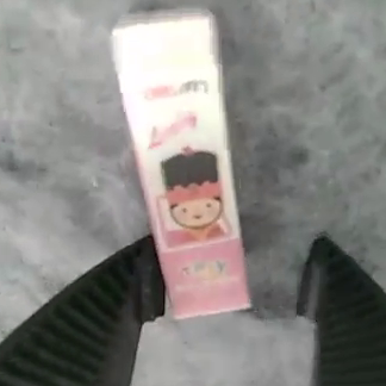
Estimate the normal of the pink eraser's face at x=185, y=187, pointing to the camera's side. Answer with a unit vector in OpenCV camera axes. (0.01, 0.57, -0.82)
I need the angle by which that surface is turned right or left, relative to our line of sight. 0 degrees
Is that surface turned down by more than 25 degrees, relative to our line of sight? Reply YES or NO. YES
